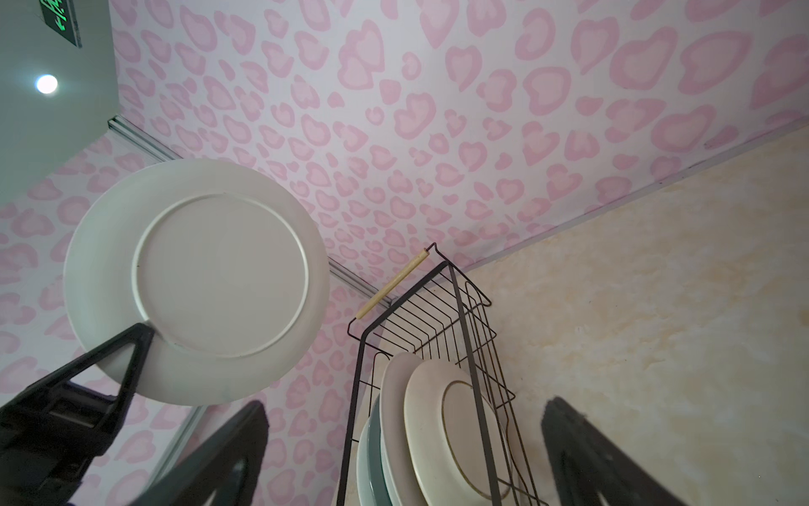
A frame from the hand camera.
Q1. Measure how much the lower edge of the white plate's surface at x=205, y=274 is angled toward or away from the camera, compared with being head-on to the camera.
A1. 2° toward the camera.

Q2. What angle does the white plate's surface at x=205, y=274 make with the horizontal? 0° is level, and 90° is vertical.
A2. 79°.

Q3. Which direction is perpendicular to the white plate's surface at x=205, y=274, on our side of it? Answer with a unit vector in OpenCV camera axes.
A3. [0.67, -0.09, -0.73]

